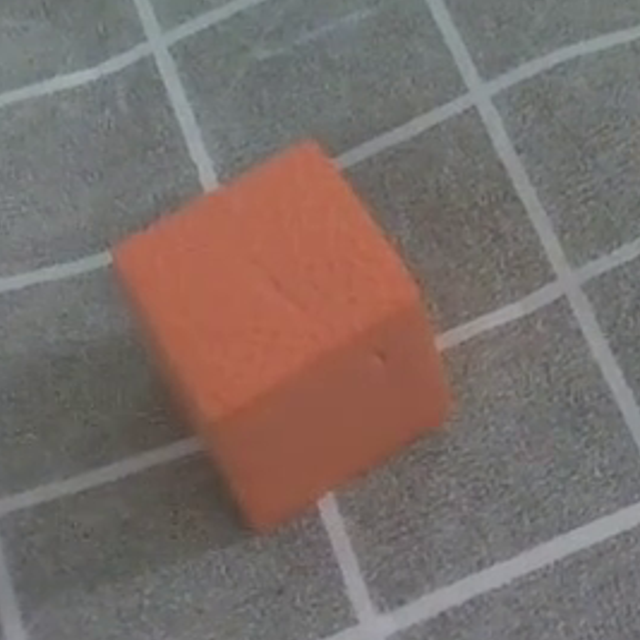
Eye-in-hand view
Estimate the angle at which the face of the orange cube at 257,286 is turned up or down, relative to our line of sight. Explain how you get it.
Normal (right, down, forward): (-0.12, -0.52, -0.85)
Result: 32 degrees up
